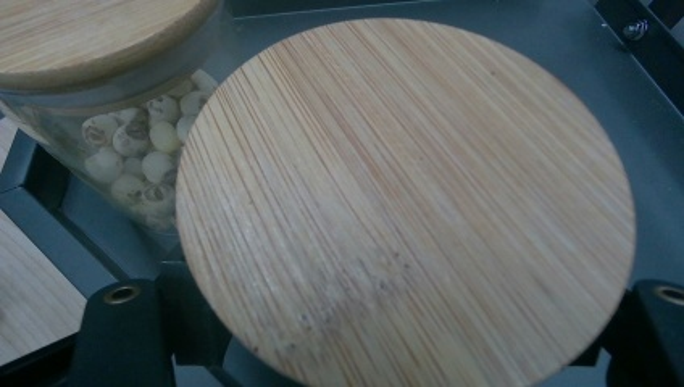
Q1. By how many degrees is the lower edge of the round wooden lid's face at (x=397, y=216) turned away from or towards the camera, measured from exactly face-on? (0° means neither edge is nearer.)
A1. 17 degrees towards the camera

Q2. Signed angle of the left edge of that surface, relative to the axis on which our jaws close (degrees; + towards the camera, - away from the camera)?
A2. -2

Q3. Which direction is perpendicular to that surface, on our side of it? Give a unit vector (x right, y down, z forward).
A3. [-0.03, -0.35, -0.94]

